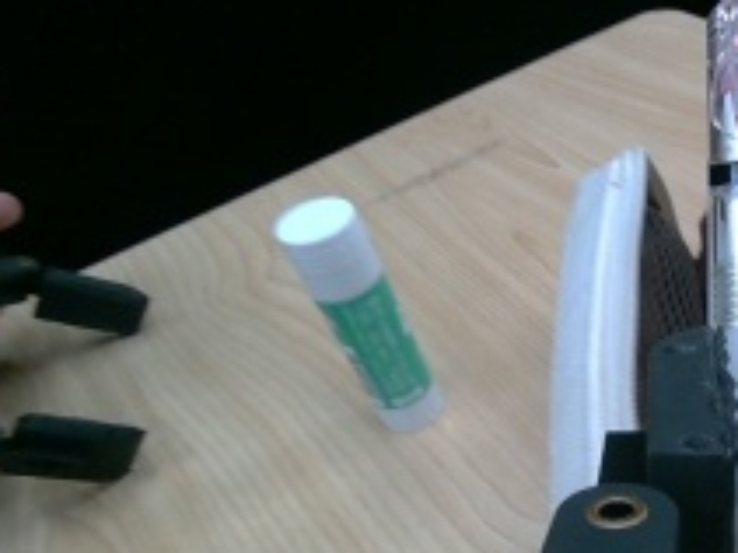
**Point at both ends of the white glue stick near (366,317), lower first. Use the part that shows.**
(421,426) and (307,200)

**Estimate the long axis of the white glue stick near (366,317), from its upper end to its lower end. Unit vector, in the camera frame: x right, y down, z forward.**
x=0.33, y=0.77, z=0.55

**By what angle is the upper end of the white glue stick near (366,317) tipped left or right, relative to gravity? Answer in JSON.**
{"direction": "right", "degrees": 1}

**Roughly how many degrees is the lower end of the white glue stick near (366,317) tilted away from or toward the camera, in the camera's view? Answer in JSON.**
{"direction": "away", "degrees": 37}

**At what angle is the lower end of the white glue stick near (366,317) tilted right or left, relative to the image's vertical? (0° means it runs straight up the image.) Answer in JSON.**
{"direction": "right", "degrees": 27}

